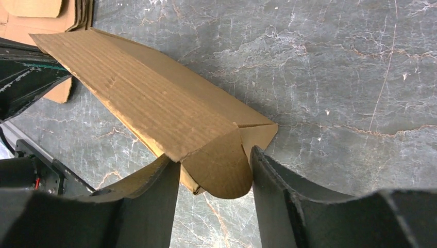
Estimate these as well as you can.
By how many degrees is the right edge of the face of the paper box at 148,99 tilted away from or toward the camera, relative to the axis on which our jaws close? Away by 7 degrees.
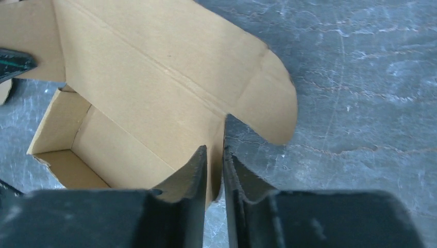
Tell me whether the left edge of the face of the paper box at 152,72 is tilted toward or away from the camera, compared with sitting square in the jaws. Away.
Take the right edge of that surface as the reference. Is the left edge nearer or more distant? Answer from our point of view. More distant.
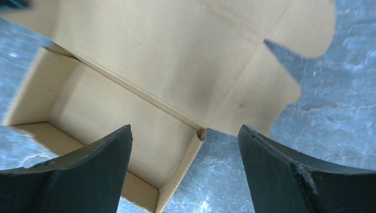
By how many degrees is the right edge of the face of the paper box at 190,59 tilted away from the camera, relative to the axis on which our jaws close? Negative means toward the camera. -13
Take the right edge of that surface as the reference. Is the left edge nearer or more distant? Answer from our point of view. More distant.
